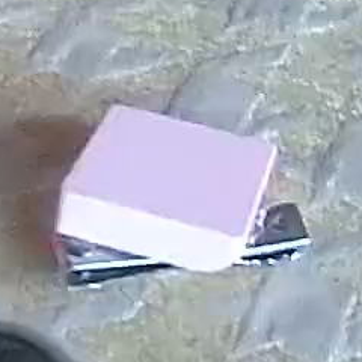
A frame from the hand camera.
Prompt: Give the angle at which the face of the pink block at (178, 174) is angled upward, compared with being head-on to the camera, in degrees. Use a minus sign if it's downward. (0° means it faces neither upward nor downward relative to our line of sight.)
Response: 52

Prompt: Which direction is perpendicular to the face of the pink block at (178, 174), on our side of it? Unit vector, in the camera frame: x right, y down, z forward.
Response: (0.18, -0.78, -0.61)

